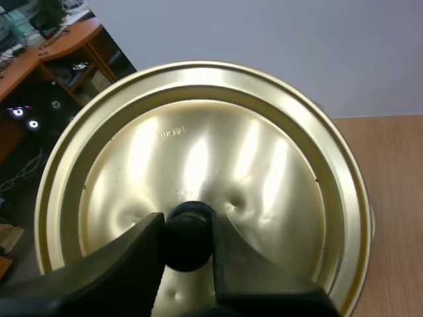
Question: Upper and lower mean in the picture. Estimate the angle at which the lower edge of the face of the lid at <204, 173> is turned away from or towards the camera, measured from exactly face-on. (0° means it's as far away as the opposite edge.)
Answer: 1 degree towards

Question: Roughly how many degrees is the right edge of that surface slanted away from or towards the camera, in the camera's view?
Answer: 8 degrees towards

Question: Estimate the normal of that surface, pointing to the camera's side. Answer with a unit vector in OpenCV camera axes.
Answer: x=-0.10, y=-0.08, z=-0.99

